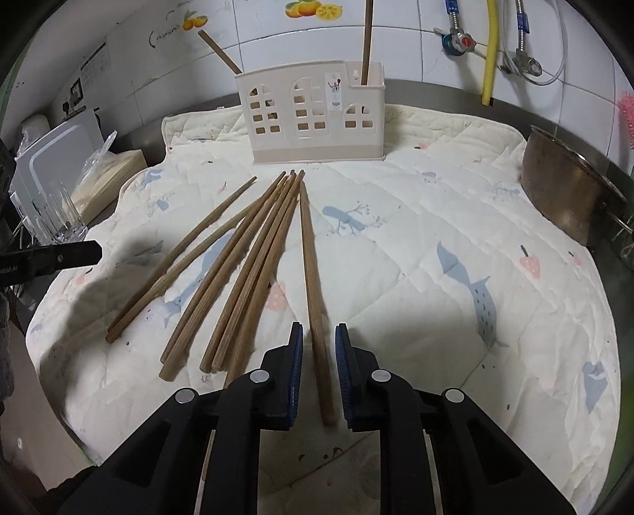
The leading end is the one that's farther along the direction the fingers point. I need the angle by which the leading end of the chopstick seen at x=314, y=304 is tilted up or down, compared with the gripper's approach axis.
Up by 31 degrees
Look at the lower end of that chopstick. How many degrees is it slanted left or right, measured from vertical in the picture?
Right by 6 degrees
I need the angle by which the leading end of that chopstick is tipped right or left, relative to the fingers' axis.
Left by 6 degrees
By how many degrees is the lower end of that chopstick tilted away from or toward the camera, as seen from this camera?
Toward the camera by 48 degrees
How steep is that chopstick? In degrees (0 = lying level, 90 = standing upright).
0 degrees
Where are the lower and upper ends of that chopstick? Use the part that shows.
x=327, y=425 and x=302, y=181
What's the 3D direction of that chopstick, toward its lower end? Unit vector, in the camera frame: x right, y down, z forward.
(0.09, 0.68, -0.73)
